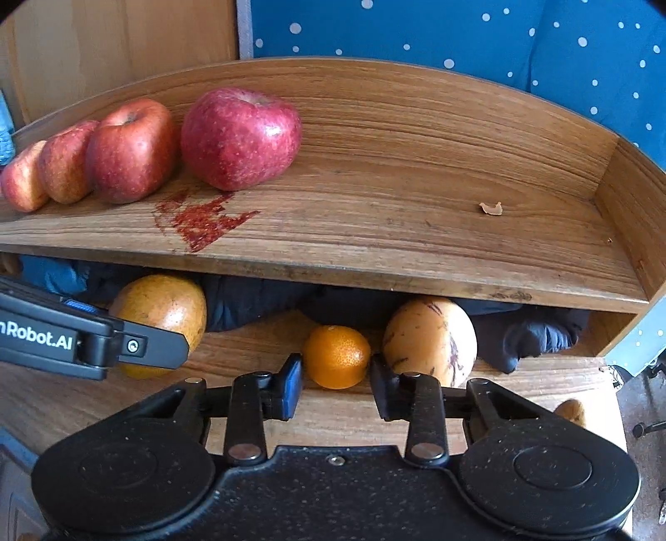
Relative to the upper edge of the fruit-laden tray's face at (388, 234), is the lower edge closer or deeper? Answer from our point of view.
Closer
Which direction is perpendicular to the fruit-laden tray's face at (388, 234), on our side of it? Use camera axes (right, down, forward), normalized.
(0.01, -0.64, -0.77)
